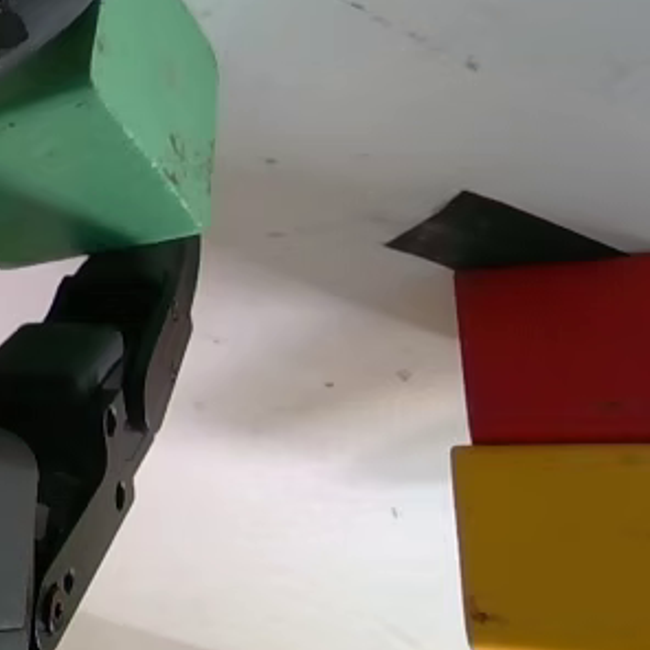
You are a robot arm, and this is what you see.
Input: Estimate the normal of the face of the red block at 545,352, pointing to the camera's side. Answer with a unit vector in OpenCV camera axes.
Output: x=-0.22, y=-0.50, z=-0.84
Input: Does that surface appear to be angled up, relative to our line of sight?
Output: Yes
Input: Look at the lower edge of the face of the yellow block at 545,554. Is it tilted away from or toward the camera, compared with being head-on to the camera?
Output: Toward
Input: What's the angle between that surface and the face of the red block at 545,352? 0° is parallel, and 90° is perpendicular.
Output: 6 degrees
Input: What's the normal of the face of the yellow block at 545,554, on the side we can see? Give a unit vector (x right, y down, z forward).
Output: x=-0.23, y=-0.41, z=-0.88
